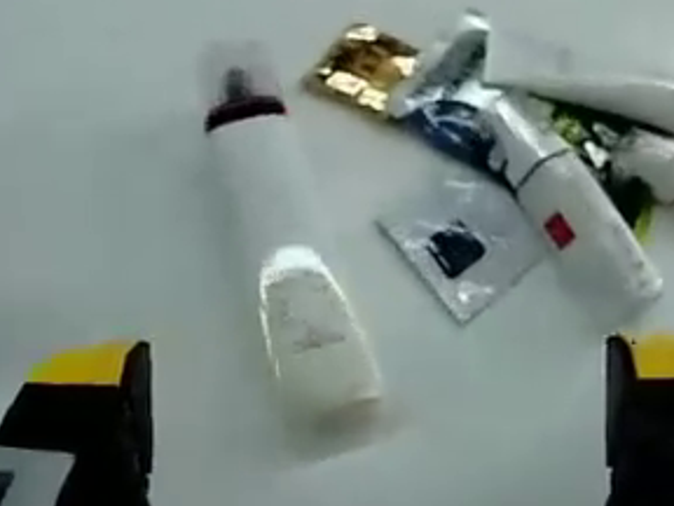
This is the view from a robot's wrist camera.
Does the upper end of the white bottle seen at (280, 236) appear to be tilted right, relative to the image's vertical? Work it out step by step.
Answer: Ends: upper (227, 44); lower (345, 422)
Result: Nope
